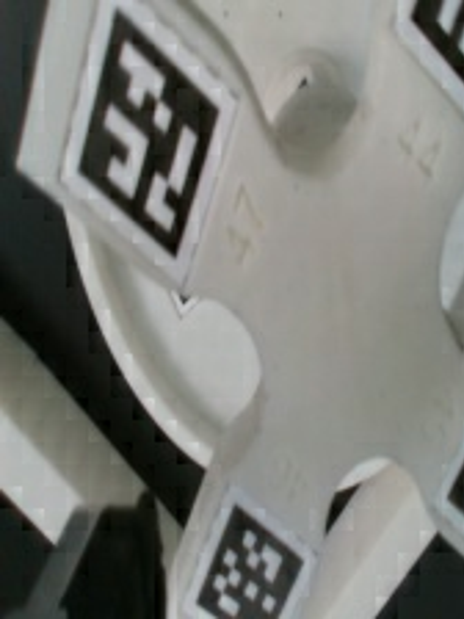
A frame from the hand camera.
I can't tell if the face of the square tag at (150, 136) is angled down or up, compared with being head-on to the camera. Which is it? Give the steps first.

Normal (right, down, forward): [-0.09, 0.43, -0.90]
Result: Down.

